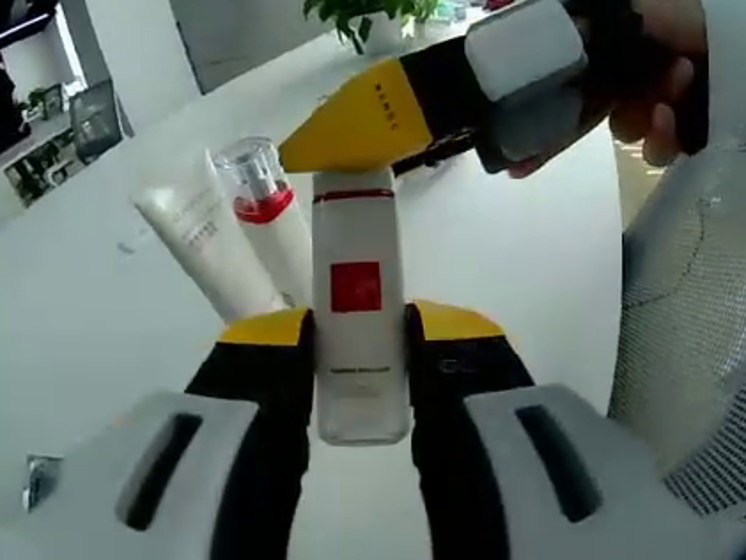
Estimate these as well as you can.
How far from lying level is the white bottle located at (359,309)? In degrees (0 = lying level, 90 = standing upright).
43 degrees

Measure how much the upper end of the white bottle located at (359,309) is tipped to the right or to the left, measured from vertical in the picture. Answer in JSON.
{"direction": "left", "degrees": 2}

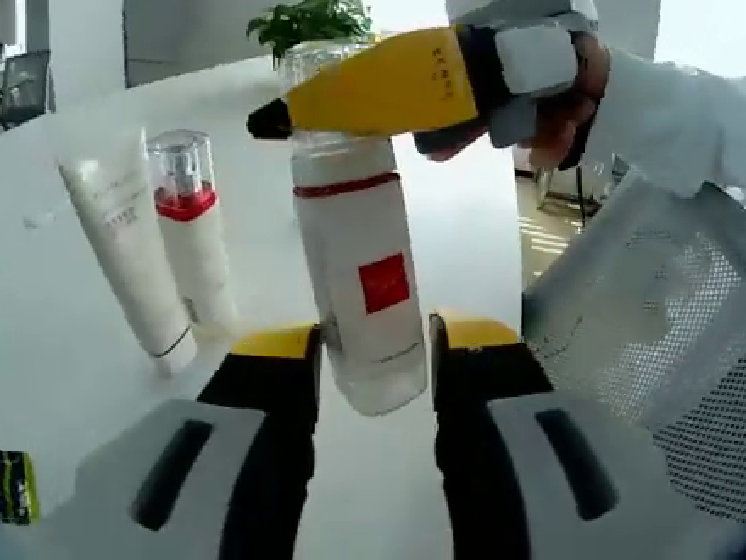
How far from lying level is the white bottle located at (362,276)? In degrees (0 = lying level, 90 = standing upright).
65 degrees

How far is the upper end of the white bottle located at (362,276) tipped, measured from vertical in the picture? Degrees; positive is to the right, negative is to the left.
-12

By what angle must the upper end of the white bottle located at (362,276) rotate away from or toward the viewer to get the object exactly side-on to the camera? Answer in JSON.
{"turn": "away", "degrees": 26}

